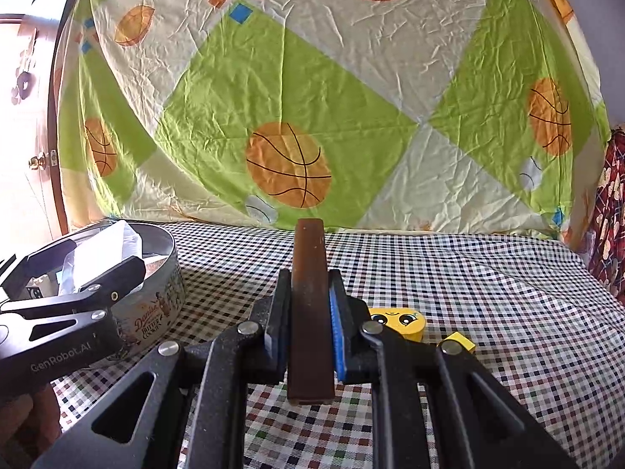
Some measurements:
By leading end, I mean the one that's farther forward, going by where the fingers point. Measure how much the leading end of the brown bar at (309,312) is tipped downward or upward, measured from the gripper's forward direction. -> 24° up
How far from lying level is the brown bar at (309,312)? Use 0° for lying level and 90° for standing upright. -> 22°
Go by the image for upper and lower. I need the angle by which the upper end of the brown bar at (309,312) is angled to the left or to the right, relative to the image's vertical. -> 0°
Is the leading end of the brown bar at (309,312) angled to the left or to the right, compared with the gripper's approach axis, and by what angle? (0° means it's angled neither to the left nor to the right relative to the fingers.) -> 0°
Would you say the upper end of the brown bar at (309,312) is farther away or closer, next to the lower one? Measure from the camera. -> Farther away
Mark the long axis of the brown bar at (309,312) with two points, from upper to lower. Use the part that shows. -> (309,218) and (309,404)
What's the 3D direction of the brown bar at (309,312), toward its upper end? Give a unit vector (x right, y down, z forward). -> [-0.01, -0.69, 0.72]
